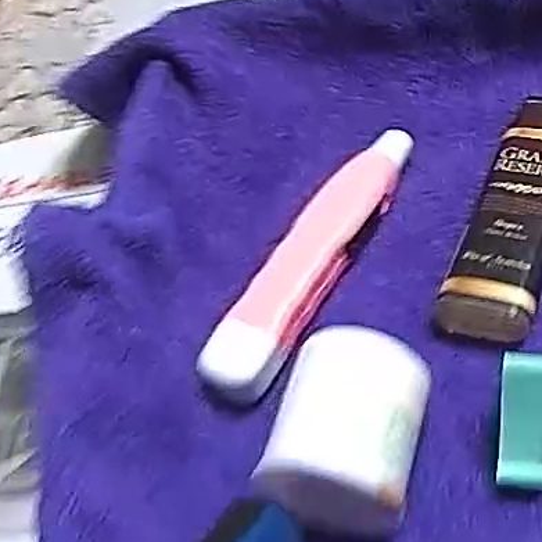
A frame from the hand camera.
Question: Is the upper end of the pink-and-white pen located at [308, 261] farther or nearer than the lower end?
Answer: Farther.

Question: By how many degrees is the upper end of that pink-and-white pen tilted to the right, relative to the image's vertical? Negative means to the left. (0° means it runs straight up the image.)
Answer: 35

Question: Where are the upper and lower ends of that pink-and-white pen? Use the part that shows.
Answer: [403, 131] and [218, 396]

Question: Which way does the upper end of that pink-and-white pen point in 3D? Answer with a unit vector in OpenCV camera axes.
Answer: (0.53, -0.71, 0.47)

